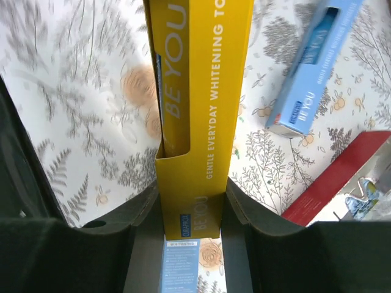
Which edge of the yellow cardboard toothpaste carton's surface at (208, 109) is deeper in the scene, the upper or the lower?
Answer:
Lower.
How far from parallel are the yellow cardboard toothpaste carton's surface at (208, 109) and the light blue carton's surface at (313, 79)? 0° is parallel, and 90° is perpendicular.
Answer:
39°.
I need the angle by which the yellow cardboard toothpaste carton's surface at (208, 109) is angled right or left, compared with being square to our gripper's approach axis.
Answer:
Right by 9°.
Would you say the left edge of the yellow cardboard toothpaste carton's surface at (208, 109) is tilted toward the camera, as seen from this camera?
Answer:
Yes.
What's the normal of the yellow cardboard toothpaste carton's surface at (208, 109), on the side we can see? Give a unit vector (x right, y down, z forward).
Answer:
(0.14, 0.61, -0.78)
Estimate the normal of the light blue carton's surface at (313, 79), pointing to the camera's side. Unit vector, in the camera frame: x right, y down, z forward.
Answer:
(0.06, -0.02, -1.00)
